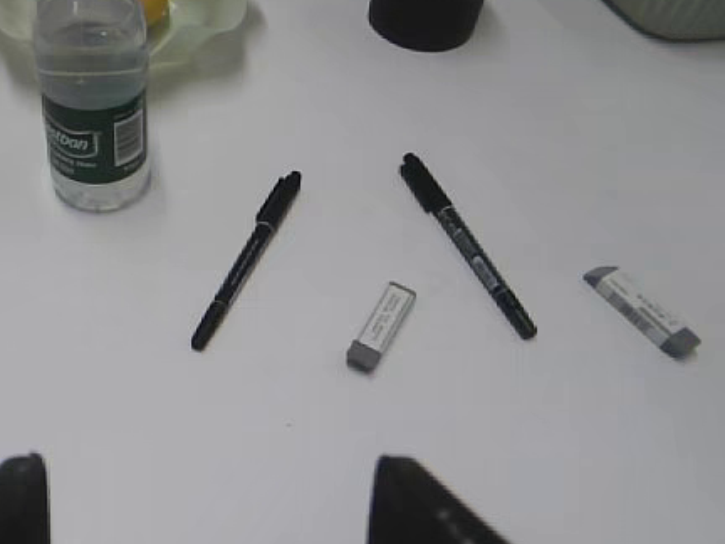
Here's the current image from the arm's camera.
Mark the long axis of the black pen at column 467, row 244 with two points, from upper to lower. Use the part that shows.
column 403, row 156 and column 533, row 336

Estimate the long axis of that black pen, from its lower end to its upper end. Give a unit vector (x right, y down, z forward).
x=-0.44, y=-0.74, z=0.50

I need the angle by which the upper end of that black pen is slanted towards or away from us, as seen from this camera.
Away by 28°.

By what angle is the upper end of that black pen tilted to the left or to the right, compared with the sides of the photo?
Left by 36°.

